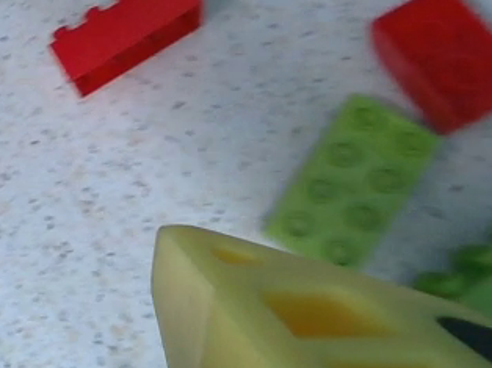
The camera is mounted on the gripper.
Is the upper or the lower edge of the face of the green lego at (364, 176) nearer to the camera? Lower
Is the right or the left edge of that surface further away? Right
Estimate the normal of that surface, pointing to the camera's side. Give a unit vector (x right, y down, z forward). x=0.08, y=-0.12, z=-0.99
